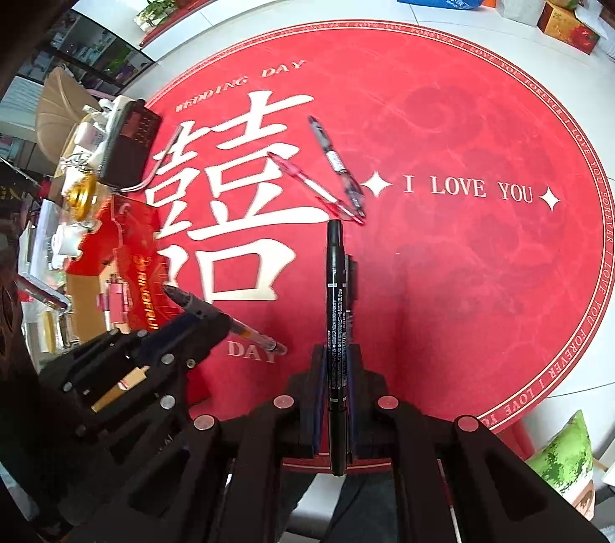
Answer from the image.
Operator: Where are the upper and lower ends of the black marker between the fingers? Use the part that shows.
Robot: (335,219) and (338,475)
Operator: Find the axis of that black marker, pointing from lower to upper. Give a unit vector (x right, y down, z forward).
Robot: (-0.01, -1.00, 0.07)
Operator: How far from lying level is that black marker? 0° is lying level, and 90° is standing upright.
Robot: 0°.
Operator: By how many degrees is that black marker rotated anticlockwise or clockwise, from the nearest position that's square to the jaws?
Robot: Anticlockwise by 1°.
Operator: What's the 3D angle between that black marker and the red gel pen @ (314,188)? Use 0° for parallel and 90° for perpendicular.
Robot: 45°.
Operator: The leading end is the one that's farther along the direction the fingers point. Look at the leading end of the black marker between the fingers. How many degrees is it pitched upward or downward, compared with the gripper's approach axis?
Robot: Up by 74°.
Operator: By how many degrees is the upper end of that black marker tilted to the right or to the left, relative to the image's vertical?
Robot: Left by 1°.
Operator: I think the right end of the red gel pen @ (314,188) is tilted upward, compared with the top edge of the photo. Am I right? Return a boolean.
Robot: False
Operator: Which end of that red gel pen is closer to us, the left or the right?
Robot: Right.
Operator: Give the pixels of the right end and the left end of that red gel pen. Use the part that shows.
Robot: (360,228) and (268,151)
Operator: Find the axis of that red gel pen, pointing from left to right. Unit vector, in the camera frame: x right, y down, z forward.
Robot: (0.67, 0.68, -0.29)
